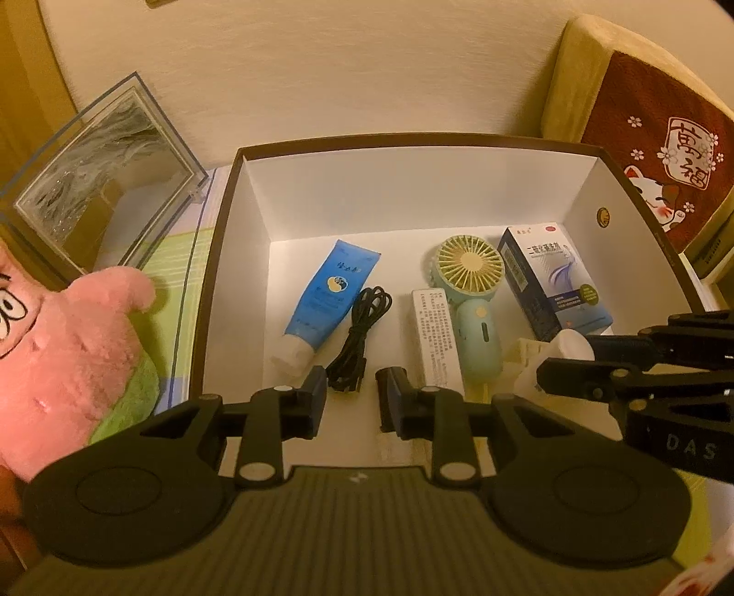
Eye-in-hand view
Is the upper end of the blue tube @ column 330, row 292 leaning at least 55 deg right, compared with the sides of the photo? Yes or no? No.
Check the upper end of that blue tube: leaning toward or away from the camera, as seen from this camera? Away from the camera.
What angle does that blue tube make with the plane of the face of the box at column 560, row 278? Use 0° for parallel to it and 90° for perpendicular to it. 10 deg.
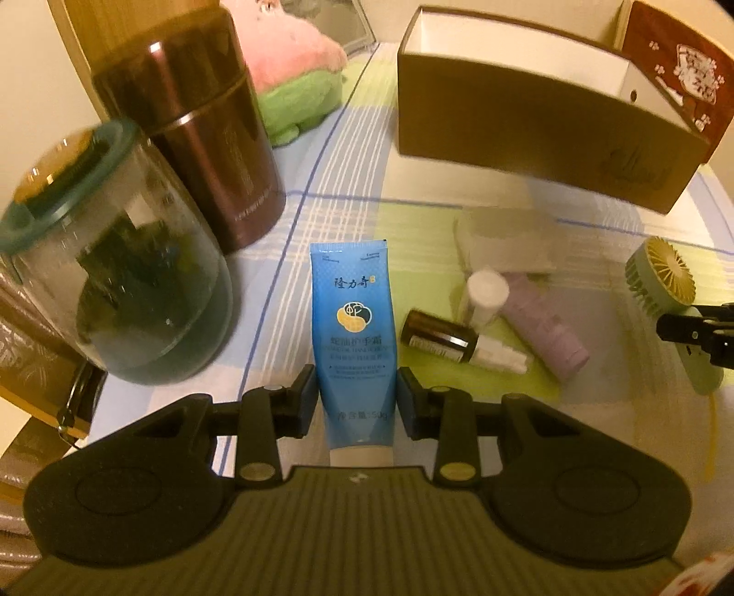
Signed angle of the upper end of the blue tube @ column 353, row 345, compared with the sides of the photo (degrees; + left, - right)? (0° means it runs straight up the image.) 3
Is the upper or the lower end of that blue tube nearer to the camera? The lower end.
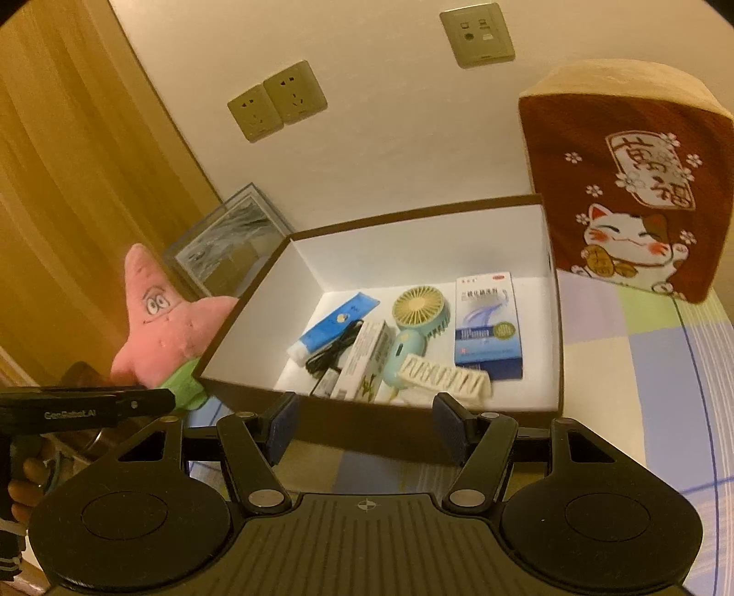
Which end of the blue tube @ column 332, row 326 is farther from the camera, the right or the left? The right end.
